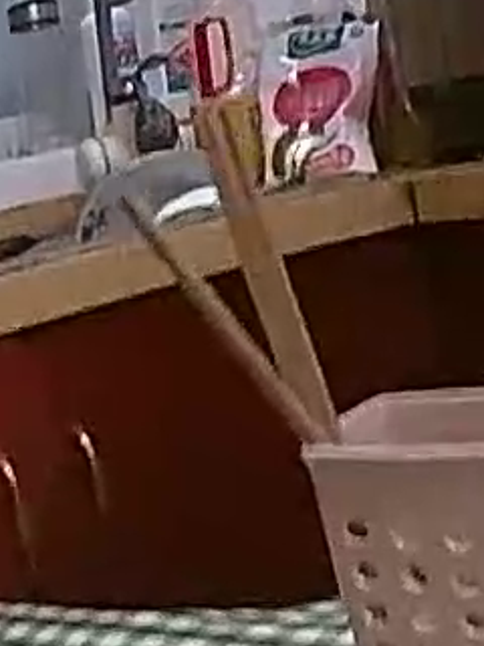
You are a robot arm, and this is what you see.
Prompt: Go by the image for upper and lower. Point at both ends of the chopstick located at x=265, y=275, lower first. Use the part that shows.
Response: x=327, y=442 and x=208, y=107

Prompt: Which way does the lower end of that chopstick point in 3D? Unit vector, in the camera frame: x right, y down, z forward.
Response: (0.35, 0.93, -0.06)

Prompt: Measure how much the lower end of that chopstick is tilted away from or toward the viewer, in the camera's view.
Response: 5 deg toward

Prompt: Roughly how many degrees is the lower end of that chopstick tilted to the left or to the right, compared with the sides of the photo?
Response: 20 deg right

